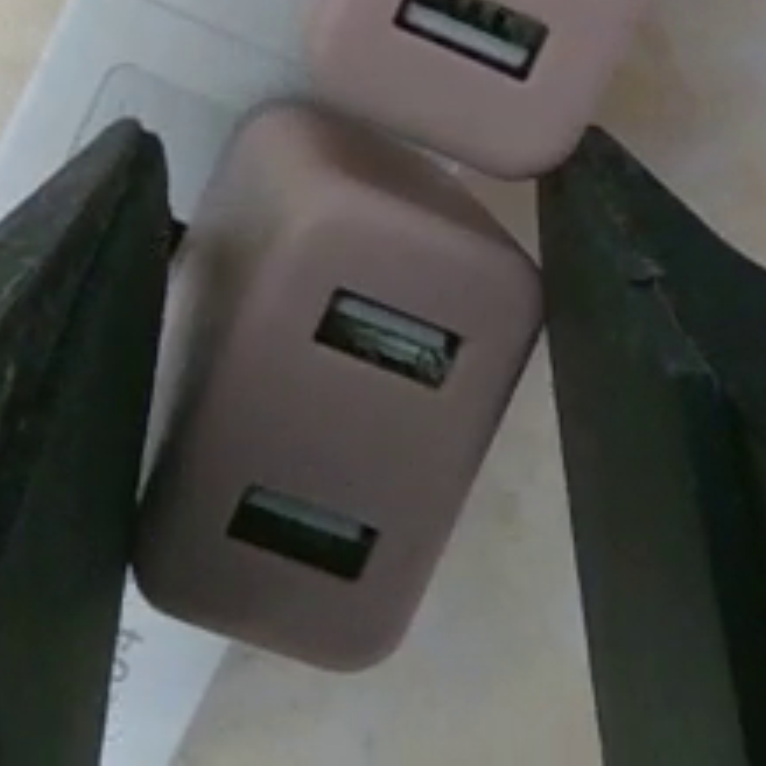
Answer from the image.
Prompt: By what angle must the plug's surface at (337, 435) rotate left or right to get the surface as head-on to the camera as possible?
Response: turn it left by 2 deg

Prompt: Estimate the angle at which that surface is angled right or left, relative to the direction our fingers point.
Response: right by 4 deg

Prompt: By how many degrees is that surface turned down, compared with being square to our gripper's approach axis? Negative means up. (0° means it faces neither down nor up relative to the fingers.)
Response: -43

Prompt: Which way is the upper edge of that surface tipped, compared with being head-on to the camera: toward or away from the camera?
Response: toward

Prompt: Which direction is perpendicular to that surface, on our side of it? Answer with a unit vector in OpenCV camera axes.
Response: x=0.05, y=0.39, z=-0.92

